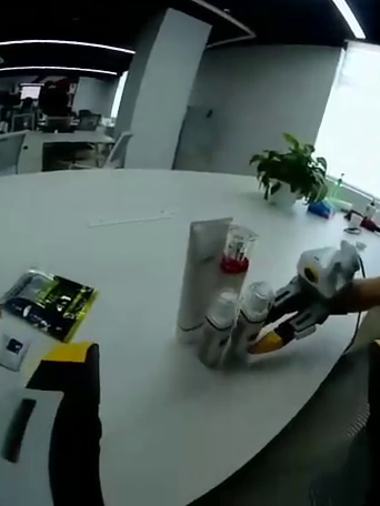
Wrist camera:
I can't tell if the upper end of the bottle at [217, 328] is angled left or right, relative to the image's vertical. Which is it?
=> Right
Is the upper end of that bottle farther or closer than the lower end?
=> Closer
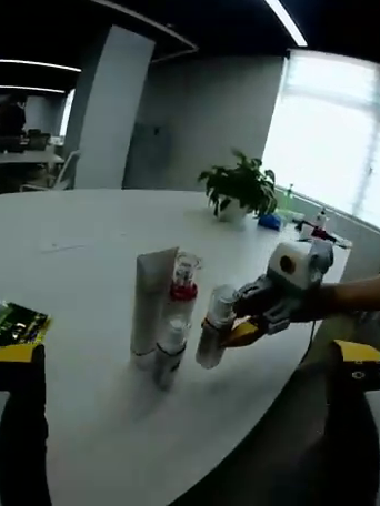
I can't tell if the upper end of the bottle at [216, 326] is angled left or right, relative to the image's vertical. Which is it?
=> Right
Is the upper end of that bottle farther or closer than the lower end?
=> Closer
